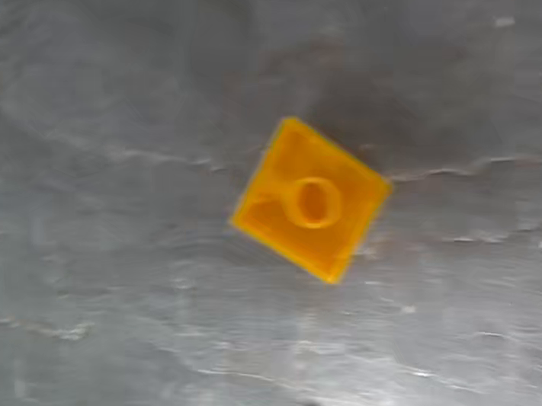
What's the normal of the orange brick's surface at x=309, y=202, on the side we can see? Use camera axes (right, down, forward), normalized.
(-0.18, 0.04, -0.98)
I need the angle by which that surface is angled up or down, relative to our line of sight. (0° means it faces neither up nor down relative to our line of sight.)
2° down
